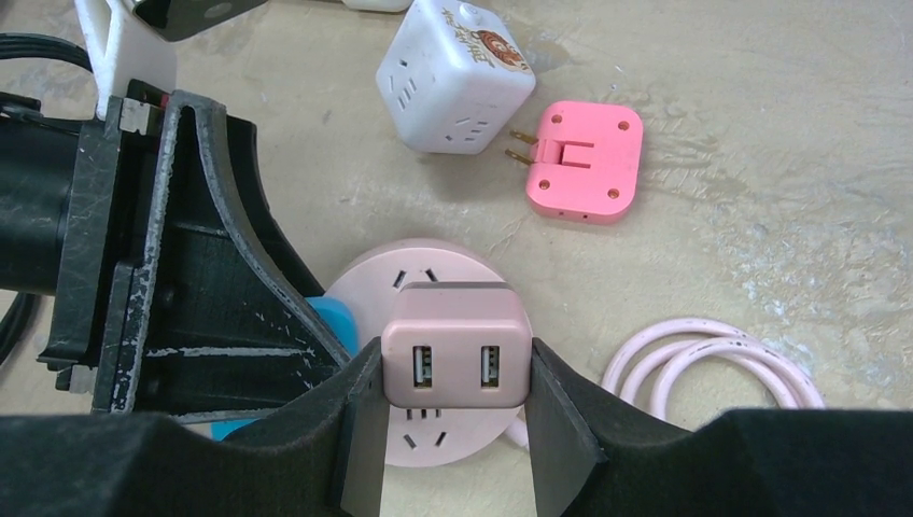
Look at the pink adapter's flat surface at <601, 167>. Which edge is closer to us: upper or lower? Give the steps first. Normal (right, down, forward): [-0.20, -0.28, -0.94]
Result: the lower edge
